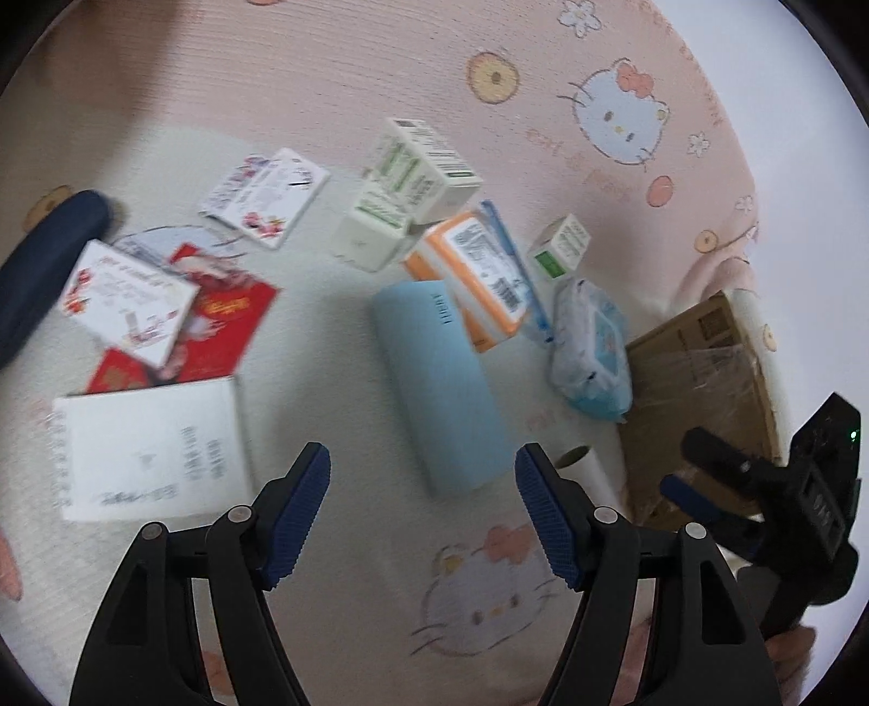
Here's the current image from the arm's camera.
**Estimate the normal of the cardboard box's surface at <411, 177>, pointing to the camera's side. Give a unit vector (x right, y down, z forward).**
[-0.52, 0.51, -0.69]

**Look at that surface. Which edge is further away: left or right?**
left

